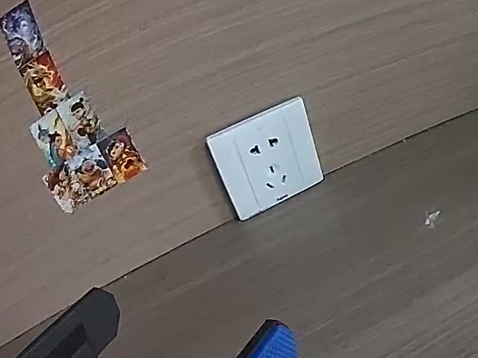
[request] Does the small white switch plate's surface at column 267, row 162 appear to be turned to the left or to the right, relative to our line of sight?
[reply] to the right
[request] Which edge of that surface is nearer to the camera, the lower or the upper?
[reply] the upper edge
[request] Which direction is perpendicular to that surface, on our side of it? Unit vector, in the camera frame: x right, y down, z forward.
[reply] (0.24, 0.45, -0.86)
